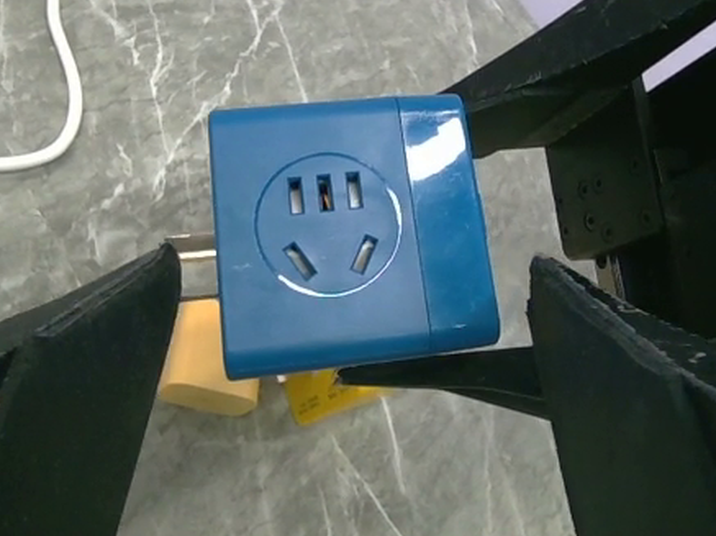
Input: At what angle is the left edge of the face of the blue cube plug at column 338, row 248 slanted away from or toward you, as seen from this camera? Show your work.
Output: Normal (right, down, forward): (0.06, -0.15, -0.99)
Result: toward me by 2 degrees
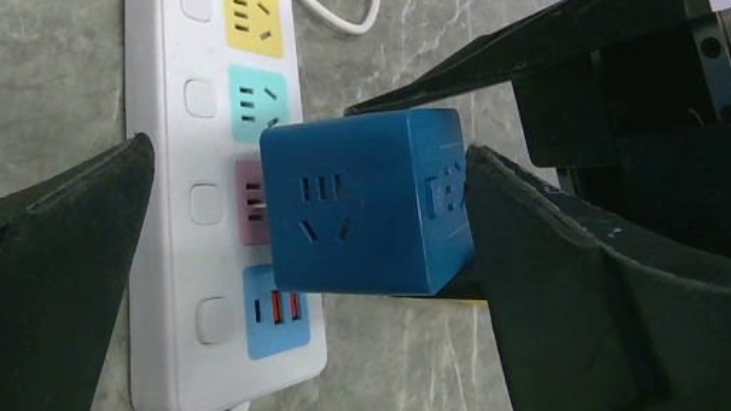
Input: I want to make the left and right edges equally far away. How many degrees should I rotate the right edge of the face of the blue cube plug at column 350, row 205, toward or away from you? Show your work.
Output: Normal (right, down, forward): (-0.44, 0.15, -0.88)
Result: turn it away from me by 28 degrees
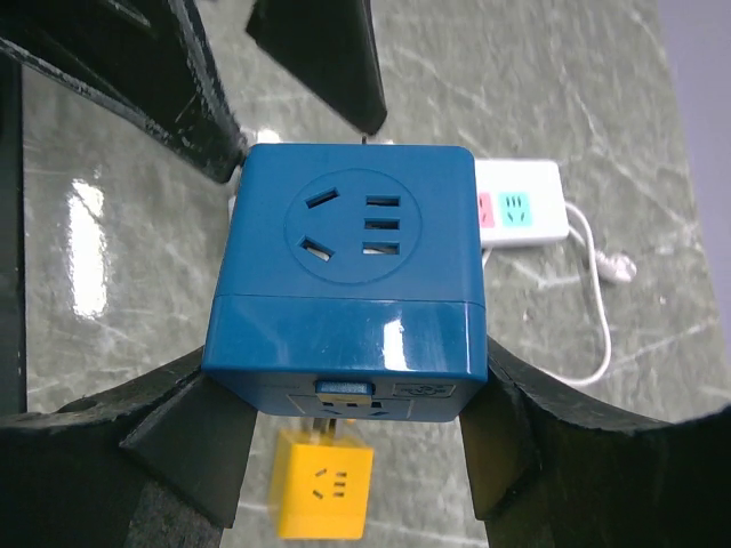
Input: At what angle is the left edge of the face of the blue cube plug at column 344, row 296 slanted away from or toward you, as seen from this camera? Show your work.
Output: Normal (right, down, forward): (-0.02, -0.46, -0.89)
Result: away from me by 4 degrees
